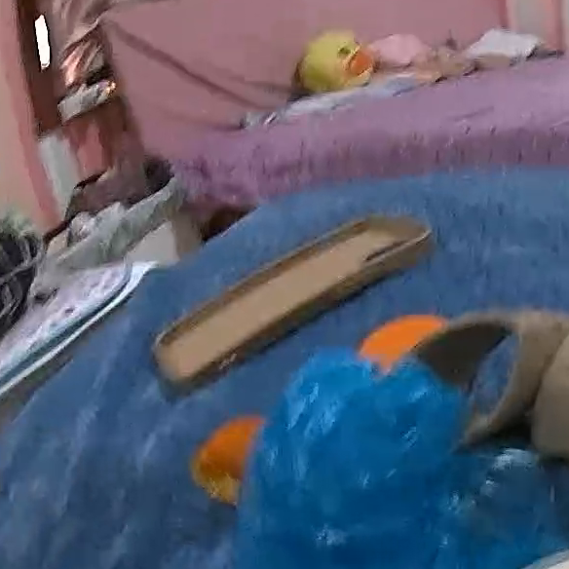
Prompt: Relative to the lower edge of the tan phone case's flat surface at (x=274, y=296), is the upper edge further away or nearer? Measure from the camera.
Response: further away

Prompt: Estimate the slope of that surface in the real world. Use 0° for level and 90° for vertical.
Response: 3°

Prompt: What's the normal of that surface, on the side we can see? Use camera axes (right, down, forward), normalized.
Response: [-0.34, -0.87, -0.35]

